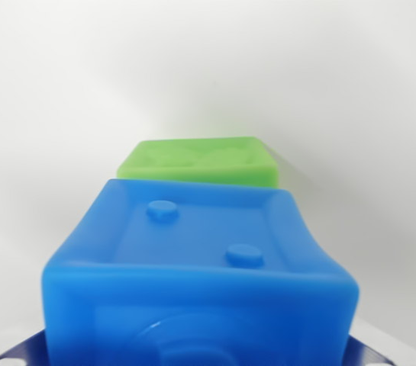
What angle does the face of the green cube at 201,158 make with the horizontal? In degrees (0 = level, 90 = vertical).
87°
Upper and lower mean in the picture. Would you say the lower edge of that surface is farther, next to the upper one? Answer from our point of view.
no
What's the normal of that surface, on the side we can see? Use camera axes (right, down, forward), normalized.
[-0.02, -0.95, -0.32]
